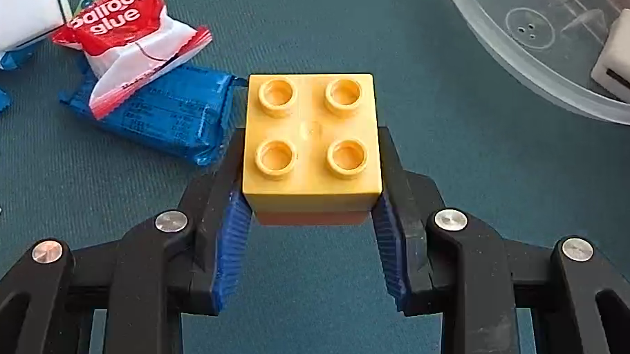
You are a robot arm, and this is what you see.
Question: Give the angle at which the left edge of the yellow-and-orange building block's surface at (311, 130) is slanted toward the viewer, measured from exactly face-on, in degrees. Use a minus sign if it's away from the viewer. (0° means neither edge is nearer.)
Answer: 2

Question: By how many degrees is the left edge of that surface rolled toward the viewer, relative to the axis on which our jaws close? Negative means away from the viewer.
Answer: 2

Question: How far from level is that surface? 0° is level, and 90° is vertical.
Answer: 6 deg

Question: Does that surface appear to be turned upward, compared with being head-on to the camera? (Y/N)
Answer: Y

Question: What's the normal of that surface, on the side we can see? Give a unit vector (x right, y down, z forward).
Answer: x=0.05, y=-0.27, z=-0.96

